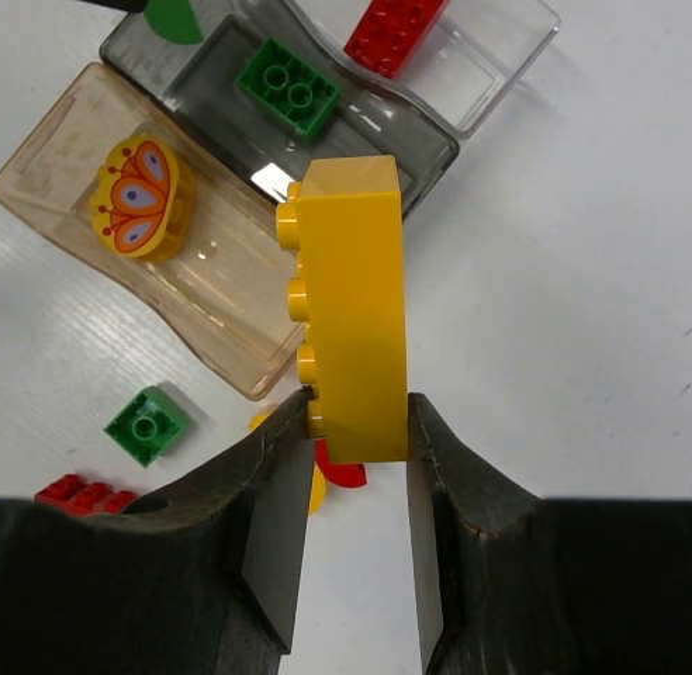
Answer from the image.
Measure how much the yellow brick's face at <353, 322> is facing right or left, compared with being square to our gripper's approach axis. right by 4 deg
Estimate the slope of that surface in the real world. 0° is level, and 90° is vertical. 30 deg
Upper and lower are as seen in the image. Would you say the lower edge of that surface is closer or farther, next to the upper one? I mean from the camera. farther
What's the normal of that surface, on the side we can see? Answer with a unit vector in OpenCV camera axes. (0.01, 0.54, -0.84)
